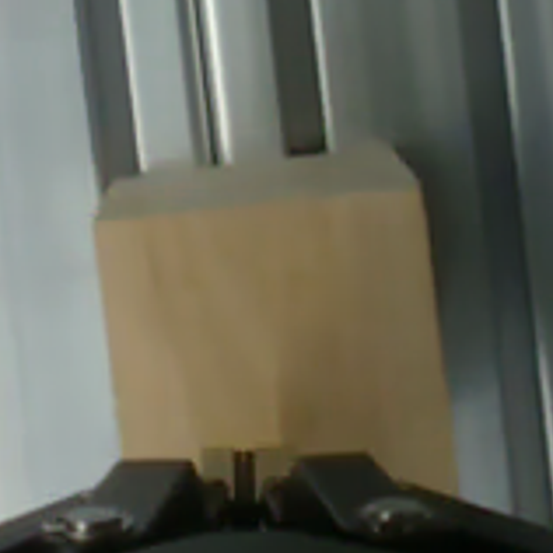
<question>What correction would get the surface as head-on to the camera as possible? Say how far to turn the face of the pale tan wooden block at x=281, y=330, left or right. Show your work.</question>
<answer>Normal (right, down, forward): x=0.01, y=0.14, z=-0.99
Result: turn it 1 degree left</answer>
